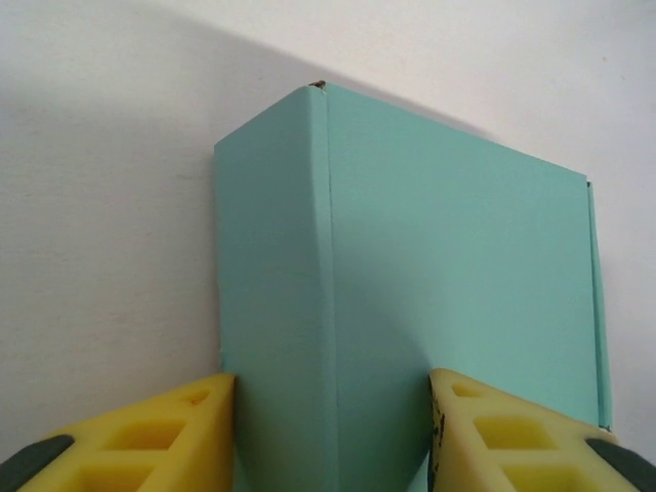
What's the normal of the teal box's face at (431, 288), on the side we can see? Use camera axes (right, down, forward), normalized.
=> [0.63, -0.09, -0.77]
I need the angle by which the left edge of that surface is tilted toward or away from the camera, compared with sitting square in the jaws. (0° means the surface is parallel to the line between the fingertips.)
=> Toward by 39 degrees
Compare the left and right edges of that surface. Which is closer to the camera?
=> Left
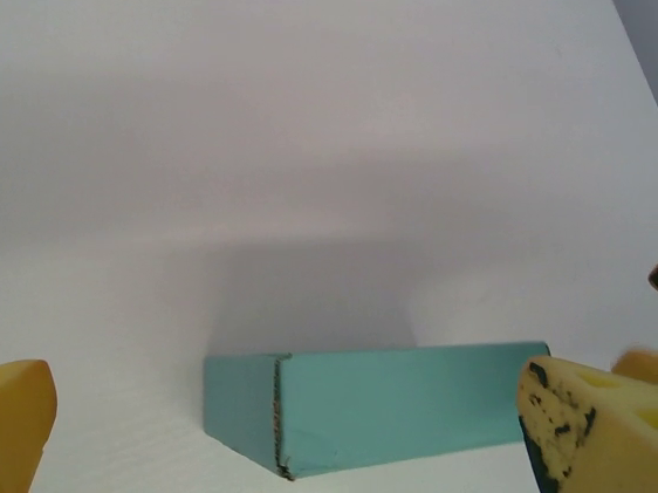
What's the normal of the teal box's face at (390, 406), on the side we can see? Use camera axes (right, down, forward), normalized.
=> [0.48, -0.24, -0.84]
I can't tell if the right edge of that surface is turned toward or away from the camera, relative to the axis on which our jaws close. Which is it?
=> Away
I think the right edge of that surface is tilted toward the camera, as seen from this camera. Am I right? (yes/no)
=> No
